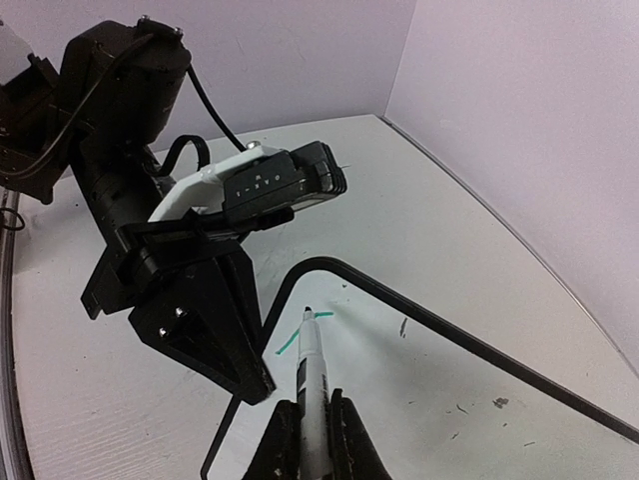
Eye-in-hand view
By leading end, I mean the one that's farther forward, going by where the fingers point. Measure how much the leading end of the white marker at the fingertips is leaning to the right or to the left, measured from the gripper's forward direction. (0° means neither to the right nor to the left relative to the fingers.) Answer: 1 degree left
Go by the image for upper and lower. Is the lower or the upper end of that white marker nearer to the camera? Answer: lower
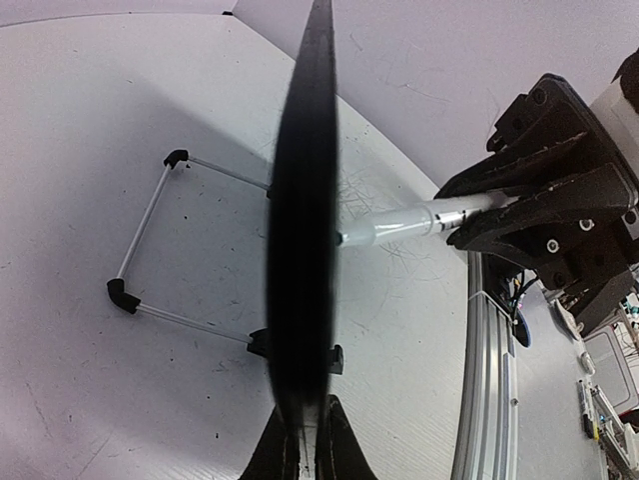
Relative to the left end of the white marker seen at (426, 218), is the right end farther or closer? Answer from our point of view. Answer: farther
